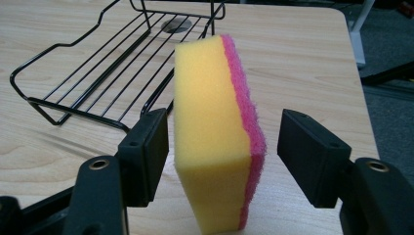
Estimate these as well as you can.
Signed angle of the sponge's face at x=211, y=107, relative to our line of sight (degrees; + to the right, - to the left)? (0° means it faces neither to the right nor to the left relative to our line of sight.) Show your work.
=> Normal (right, down, forward): x=-0.17, y=-0.60, z=-0.78
Result: -12
